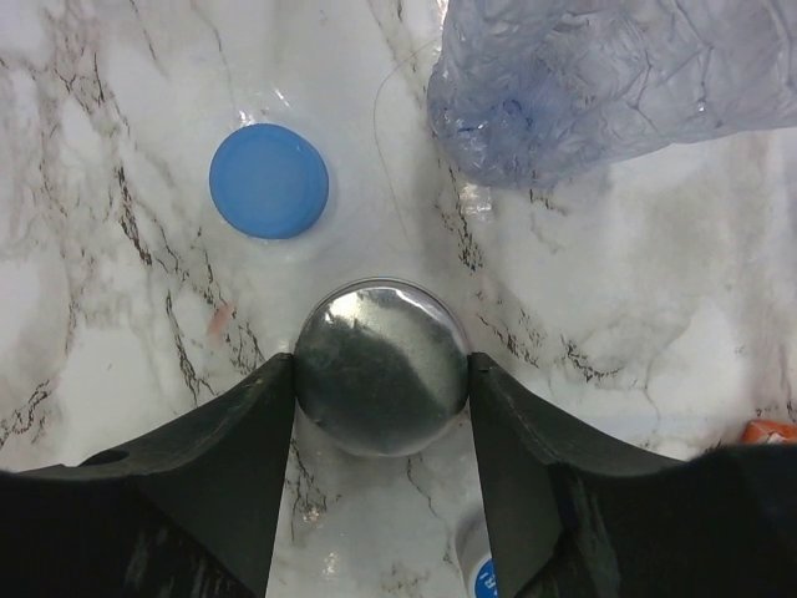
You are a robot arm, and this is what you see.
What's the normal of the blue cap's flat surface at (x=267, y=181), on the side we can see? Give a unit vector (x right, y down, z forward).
(0.03, 0.18, -0.98)
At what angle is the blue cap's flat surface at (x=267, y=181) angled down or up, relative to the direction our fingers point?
up by 39 degrees
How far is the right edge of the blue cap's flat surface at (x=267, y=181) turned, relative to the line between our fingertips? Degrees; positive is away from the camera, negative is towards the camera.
2
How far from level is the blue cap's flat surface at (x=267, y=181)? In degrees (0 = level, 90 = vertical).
5 degrees
